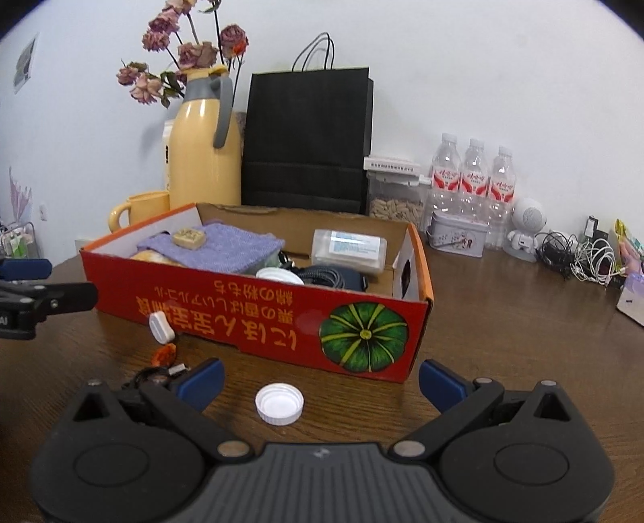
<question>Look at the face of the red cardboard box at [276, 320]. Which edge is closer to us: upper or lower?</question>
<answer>upper</answer>
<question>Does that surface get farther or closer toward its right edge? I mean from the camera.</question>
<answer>closer</answer>
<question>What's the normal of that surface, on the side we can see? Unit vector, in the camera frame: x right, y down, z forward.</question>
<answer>[-0.22, 0.38, -0.90]</answer>
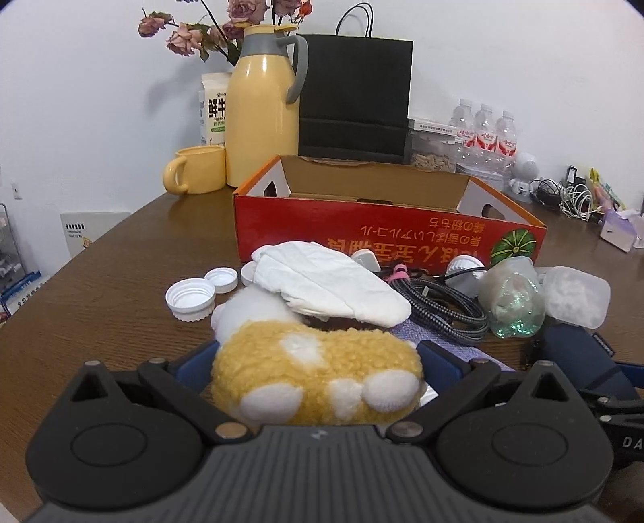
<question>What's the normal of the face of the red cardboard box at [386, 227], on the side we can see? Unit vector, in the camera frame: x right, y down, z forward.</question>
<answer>[-0.04, 0.52, -0.85]</answer>
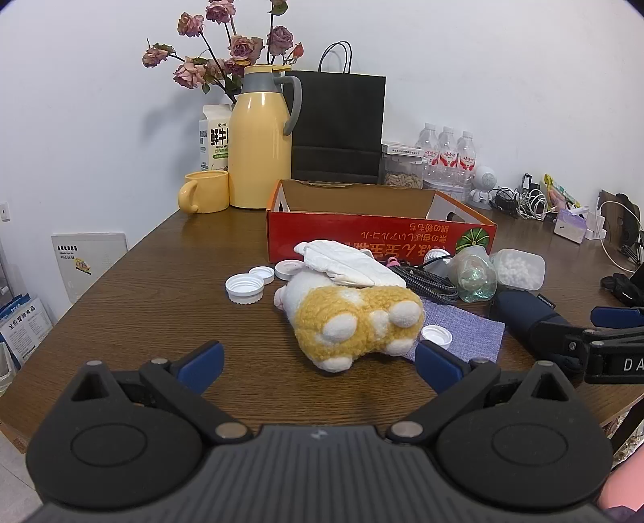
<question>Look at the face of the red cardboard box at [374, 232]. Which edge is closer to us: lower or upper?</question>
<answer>upper</answer>
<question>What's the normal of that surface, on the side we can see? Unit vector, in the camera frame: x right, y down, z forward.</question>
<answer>[0.07, 0.47, -0.88]</answer>
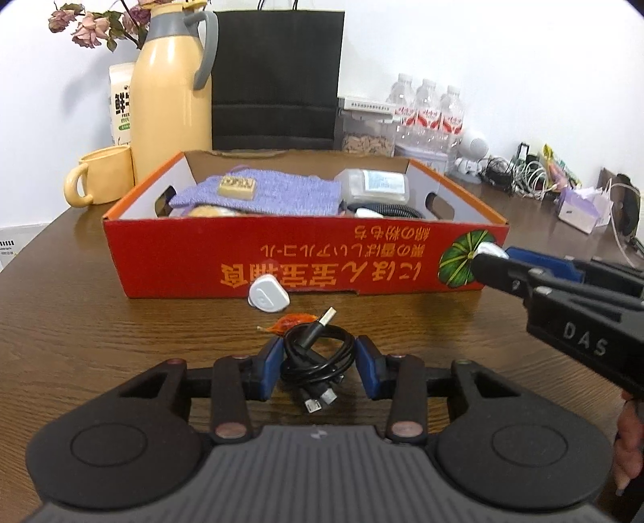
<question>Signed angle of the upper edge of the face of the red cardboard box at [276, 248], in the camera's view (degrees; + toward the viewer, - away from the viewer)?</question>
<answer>33</answer>
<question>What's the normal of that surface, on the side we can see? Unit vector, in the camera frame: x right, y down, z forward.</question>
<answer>[0.14, 0.58, -0.81]</answer>
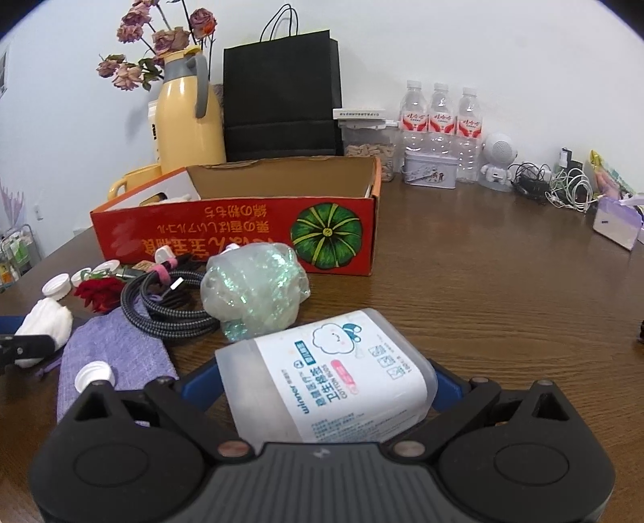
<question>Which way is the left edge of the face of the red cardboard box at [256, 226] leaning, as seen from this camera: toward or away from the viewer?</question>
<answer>away</answer>
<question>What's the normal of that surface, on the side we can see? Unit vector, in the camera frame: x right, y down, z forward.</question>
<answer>[-0.17, 0.51, -0.84]</answer>
